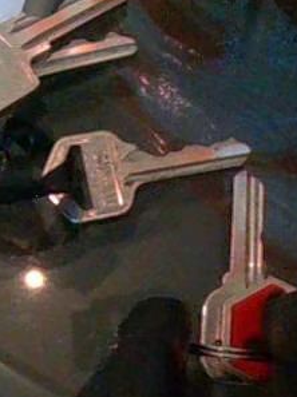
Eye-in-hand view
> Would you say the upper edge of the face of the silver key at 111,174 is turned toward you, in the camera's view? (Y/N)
N
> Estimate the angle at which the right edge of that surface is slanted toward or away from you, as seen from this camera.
7 degrees away
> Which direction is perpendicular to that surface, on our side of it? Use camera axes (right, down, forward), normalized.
[0.17, -0.44, -0.88]
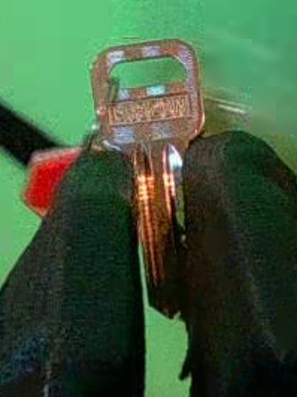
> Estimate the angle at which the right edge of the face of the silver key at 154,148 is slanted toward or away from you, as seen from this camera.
4 degrees away
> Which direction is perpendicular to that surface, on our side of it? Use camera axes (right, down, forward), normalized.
[0.06, -0.13, -0.99]
